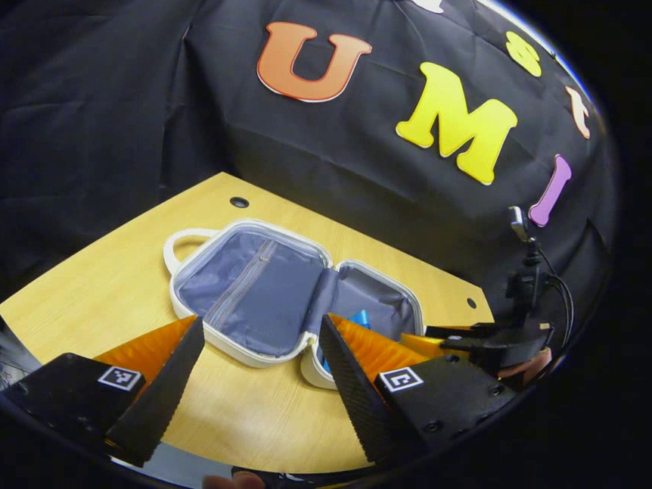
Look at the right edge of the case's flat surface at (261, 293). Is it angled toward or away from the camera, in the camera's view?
Away
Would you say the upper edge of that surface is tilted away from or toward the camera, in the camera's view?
Away
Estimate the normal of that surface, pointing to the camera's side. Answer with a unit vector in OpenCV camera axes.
x=0.48, y=-0.68, z=-0.55
